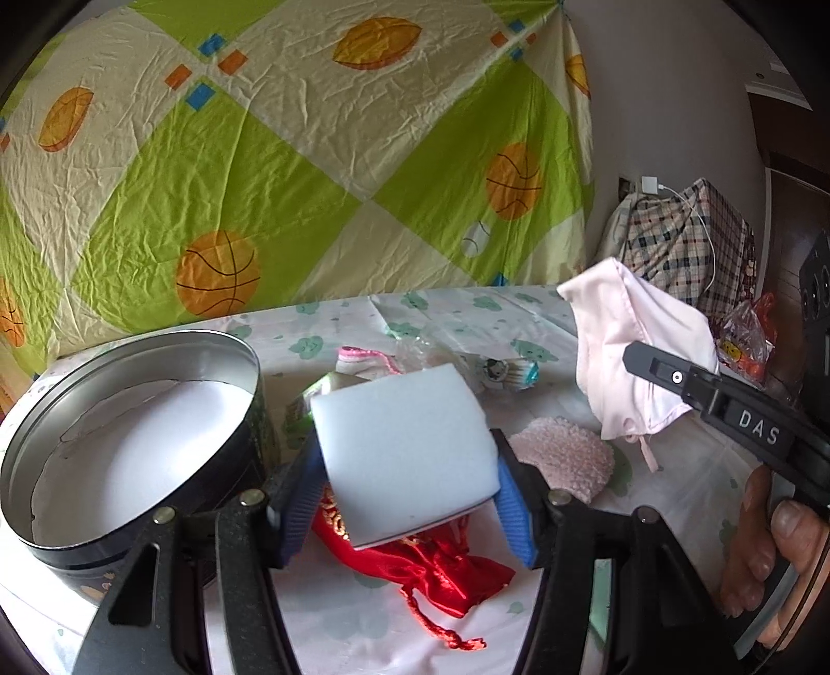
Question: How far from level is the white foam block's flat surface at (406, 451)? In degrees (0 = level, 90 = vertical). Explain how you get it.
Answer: Normal (right, down, forward): [0.11, -0.65, -0.75]
Up: [0.02, -0.91, -0.42]
Result: 25 degrees.

